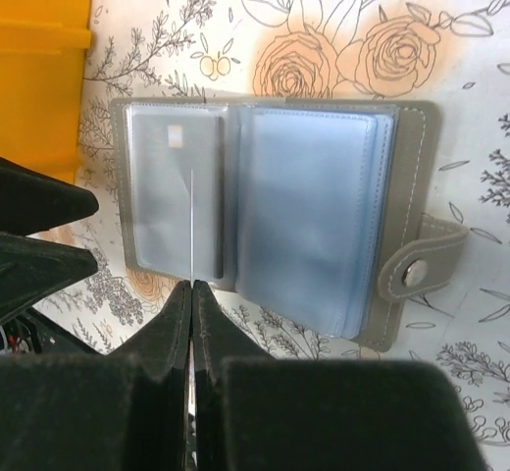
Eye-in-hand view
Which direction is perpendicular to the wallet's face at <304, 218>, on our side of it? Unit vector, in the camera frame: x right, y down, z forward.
[-0.57, 0.28, -0.77]

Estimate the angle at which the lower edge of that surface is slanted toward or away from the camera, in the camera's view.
16 degrees away from the camera

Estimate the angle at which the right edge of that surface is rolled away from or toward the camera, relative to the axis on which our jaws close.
43 degrees toward the camera

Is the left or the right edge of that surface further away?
The left edge

